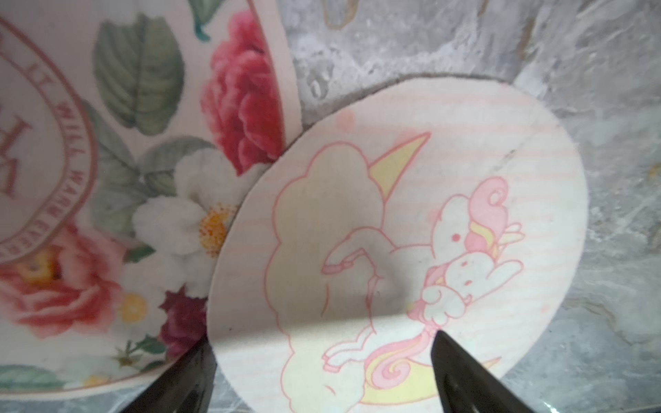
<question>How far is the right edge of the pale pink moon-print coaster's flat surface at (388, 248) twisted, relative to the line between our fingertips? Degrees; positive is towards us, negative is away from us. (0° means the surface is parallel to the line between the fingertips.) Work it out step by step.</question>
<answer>Normal (right, down, forward): x=0.20, y=0.36, z=-0.91
Line between the fingertips: x=1.00, y=0.00, z=0.02
Result: -11</answer>
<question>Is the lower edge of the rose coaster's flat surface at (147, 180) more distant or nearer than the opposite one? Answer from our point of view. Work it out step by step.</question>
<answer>Normal (right, down, forward): x=0.21, y=0.35, z=-0.91
Result: More distant</answer>
